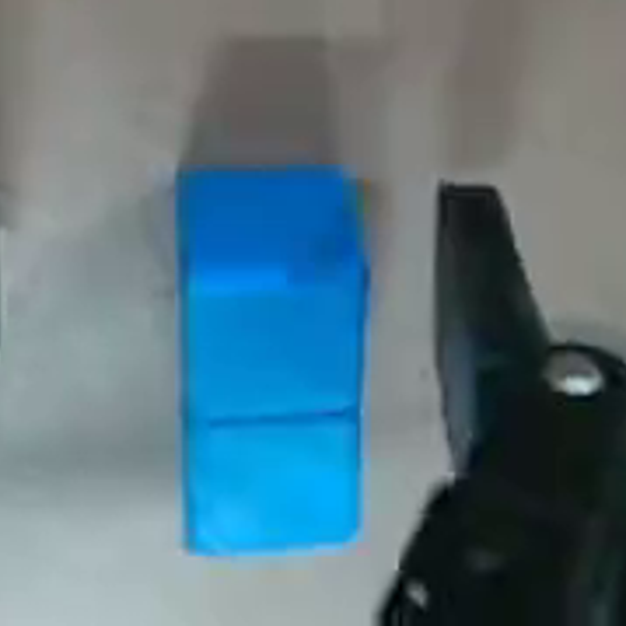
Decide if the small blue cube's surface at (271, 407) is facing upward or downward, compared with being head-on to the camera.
down
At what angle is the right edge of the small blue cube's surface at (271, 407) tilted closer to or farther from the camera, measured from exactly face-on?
3° farther
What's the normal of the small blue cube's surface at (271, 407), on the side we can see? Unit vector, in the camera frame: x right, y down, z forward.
[0.07, 0.60, -0.80]
